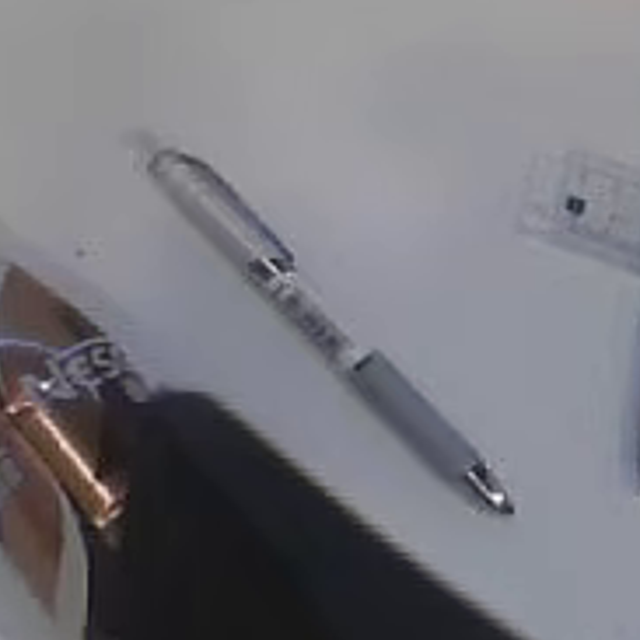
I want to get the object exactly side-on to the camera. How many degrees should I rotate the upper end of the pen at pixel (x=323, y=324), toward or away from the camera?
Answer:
turn it 7° toward the camera
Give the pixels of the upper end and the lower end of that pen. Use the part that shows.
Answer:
(x=157, y=150) and (x=506, y=517)
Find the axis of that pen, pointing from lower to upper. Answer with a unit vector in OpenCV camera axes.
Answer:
x=-0.66, y=-0.74, z=0.13
